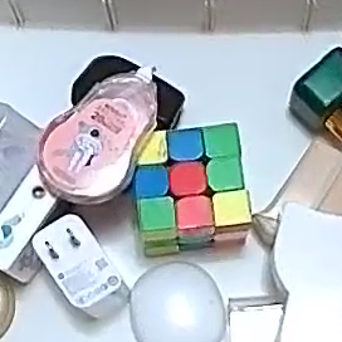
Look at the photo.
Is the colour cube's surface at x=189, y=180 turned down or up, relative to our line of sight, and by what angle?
16° up

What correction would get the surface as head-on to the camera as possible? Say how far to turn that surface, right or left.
Turn it 1° right

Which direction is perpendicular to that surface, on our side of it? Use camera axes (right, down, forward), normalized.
[-0.03, -0.29, -0.96]

